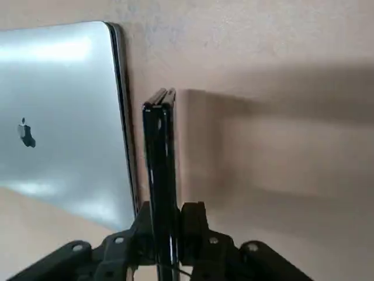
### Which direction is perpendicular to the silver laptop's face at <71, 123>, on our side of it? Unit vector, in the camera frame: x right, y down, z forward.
(-0.42, 0.33, -0.84)

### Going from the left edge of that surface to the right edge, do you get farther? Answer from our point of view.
no

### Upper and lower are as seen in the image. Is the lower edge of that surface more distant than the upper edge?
yes

